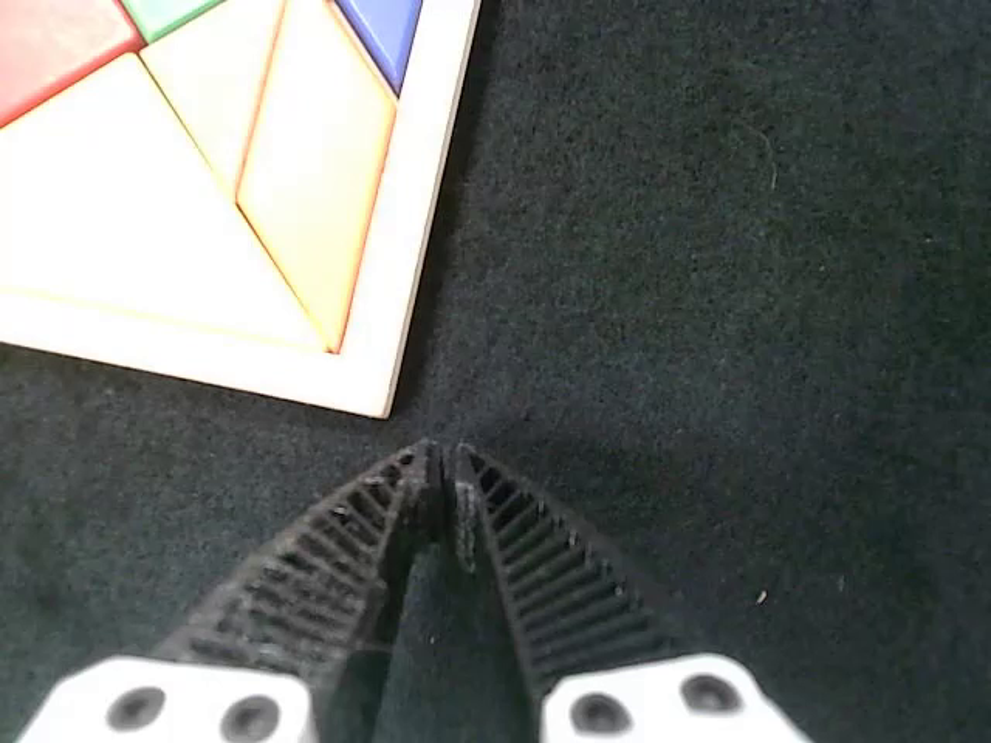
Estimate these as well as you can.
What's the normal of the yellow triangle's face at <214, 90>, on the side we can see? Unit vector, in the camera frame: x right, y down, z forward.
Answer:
(0.02, -0.13, -0.99)
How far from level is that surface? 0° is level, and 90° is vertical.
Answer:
3 degrees
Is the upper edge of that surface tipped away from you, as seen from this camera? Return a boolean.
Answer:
True
